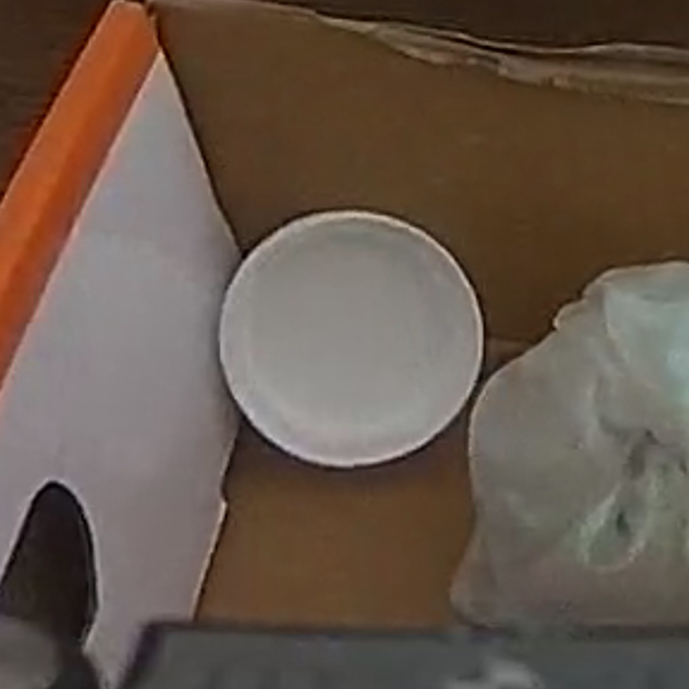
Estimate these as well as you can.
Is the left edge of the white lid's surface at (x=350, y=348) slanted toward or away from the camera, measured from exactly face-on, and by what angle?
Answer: Away from the camera by 3 deg
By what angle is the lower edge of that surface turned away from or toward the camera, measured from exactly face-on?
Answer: Away from the camera by 7 deg
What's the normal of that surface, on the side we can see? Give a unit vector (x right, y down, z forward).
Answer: [-0.06, 0.12, -0.99]
